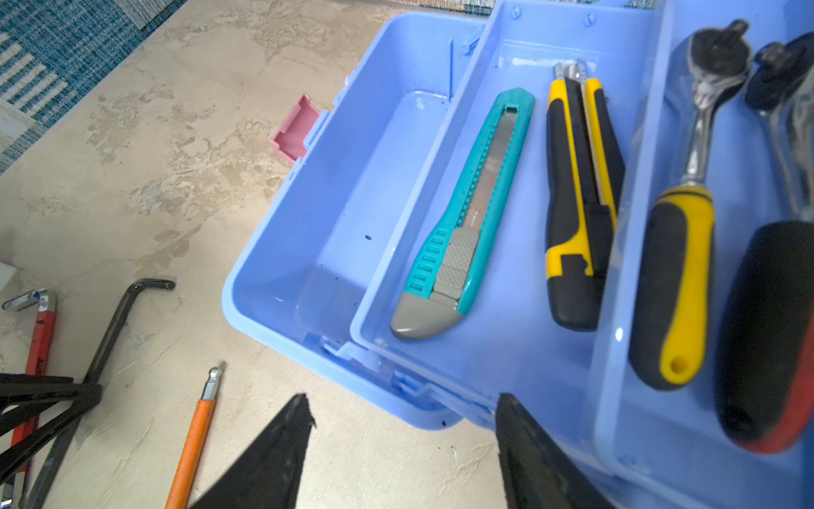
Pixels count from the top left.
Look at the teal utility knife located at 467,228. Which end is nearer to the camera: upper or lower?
the lower end
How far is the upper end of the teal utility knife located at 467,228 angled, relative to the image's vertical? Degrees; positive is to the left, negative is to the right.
-22
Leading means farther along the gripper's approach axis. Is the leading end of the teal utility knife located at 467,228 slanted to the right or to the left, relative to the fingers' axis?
right
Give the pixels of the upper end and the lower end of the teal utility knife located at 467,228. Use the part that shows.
523,89 and 418,349
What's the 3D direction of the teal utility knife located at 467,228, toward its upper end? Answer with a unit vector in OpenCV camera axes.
x=0.42, y=-0.84, z=0.34
